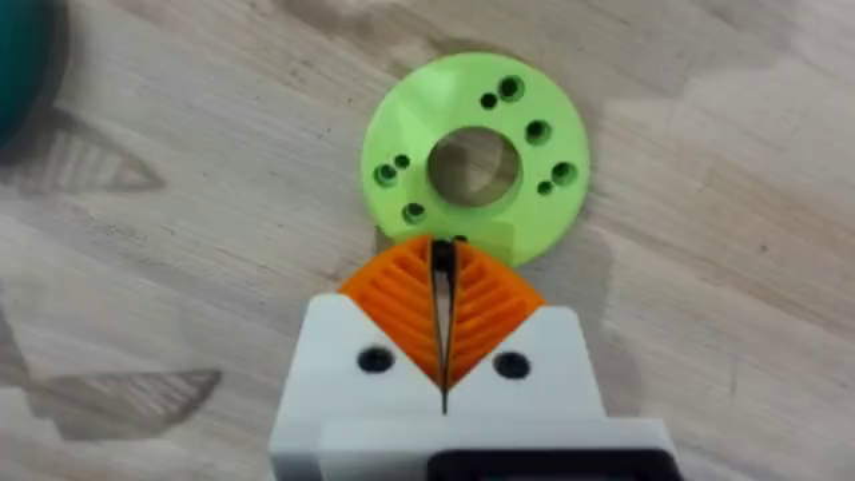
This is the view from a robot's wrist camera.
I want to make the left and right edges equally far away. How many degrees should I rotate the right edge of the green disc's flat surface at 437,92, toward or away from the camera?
0°
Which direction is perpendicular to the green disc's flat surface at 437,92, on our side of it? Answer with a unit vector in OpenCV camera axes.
x=-0.02, y=0.37, z=-0.93
